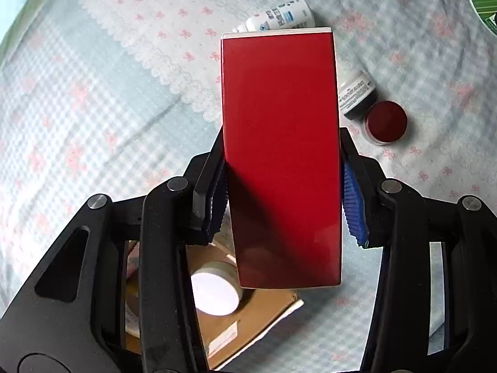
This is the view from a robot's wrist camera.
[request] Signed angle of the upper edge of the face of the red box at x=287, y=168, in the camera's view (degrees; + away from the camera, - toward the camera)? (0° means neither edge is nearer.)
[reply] -15
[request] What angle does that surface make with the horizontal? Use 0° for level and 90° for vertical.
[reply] 13°
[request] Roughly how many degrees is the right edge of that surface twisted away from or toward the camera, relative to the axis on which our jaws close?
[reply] 1° toward
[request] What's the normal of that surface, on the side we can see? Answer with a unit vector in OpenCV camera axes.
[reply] x=-0.13, y=0.33, z=-0.94
